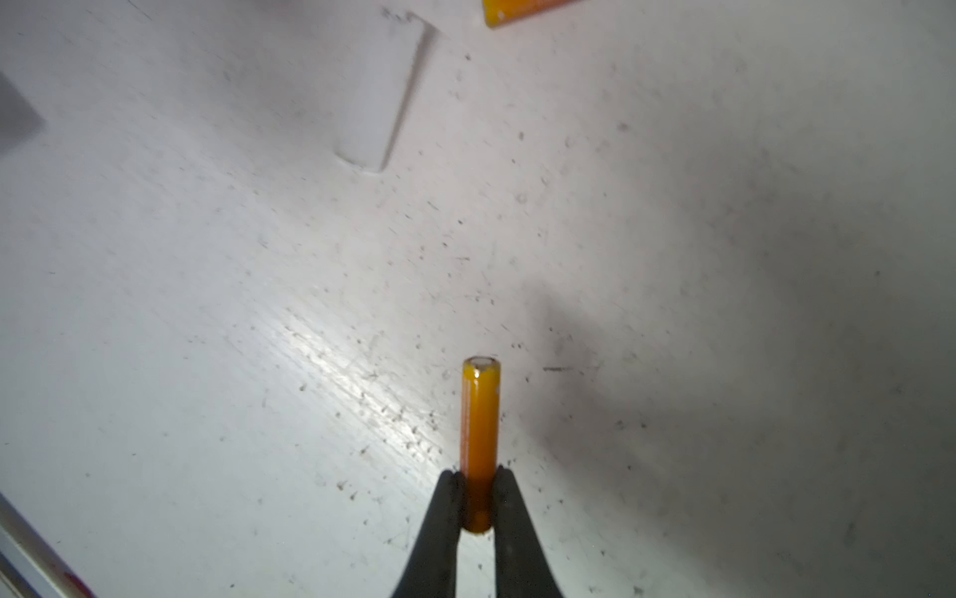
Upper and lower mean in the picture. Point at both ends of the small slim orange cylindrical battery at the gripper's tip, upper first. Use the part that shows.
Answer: column 481, row 356 and column 477, row 533
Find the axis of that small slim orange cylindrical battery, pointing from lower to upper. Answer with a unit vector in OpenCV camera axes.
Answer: x=0.03, y=-1.00, z=-0.02
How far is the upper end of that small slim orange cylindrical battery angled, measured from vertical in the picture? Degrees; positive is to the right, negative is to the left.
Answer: 1
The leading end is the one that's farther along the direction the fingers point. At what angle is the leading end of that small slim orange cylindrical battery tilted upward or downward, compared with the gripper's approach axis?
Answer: 63° up.
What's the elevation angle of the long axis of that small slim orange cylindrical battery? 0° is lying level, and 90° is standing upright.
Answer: 1°.
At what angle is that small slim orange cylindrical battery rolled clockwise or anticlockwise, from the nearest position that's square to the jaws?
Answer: 2° clockwise.
